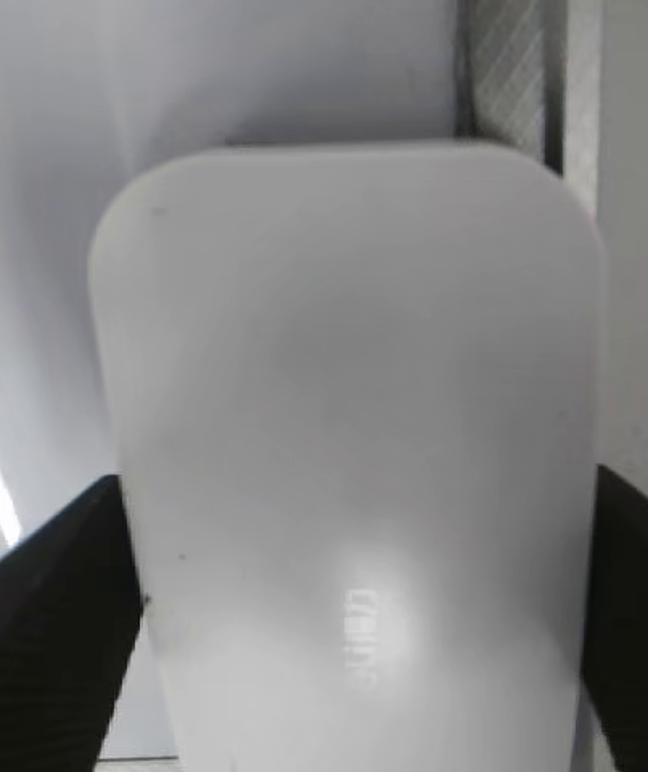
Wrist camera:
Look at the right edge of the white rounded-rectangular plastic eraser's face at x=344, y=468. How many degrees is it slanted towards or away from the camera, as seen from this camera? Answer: towards by 2°
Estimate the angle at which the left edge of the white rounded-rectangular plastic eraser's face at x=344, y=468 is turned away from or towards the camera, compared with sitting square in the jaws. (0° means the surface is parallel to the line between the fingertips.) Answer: away by 3°
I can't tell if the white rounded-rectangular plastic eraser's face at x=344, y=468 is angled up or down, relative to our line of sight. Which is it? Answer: down
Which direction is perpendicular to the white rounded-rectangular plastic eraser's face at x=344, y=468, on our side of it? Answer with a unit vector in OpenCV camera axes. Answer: [-0.06, 0.37, -0.93]
